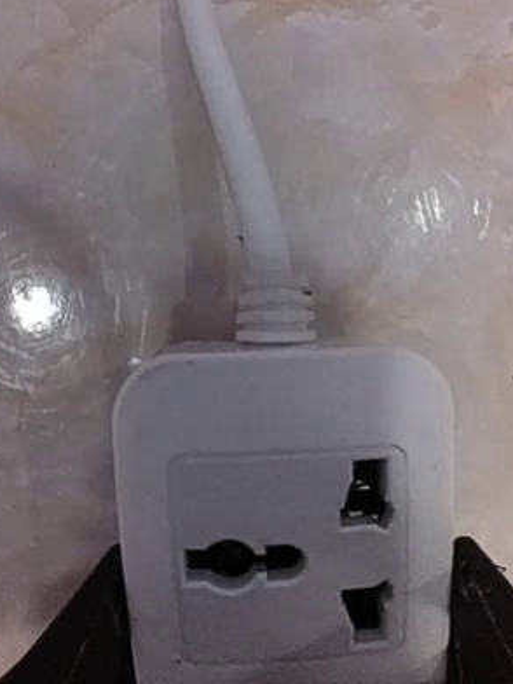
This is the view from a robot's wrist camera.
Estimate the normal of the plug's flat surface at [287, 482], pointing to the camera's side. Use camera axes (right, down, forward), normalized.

(0.04, -0.04, -1.00)

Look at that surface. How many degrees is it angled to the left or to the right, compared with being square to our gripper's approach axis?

6° to the right.

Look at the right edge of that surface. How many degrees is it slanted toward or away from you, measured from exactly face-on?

5° away from me.

